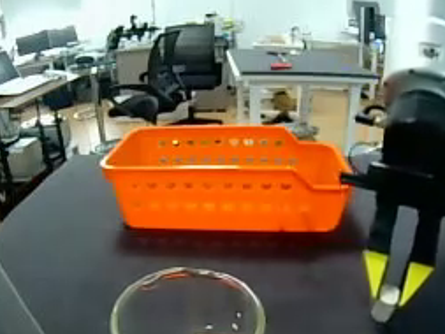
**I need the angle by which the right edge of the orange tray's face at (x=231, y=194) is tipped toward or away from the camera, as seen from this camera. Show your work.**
Normal (right, down, forward): [-0.08, 0.55, -0.83]
Result: toward the camera by 5 deg

